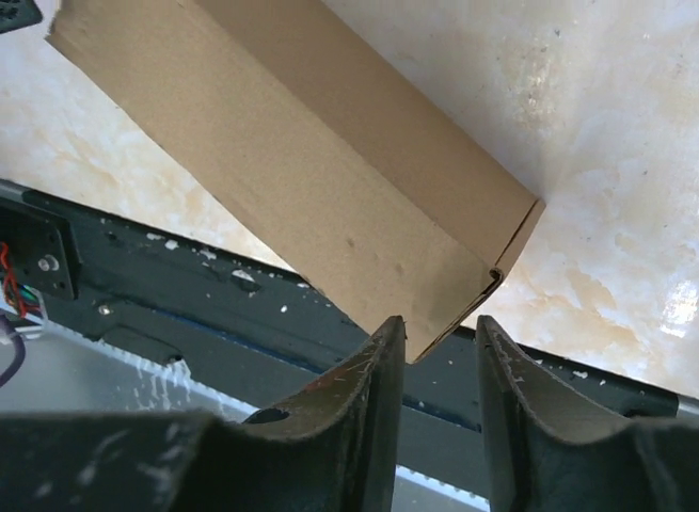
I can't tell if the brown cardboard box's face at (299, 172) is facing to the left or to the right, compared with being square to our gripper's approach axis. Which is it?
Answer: to the left
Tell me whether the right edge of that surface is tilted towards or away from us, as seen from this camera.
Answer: towards us
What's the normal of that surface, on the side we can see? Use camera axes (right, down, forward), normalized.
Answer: [-0.46, 0.27, -0.85]
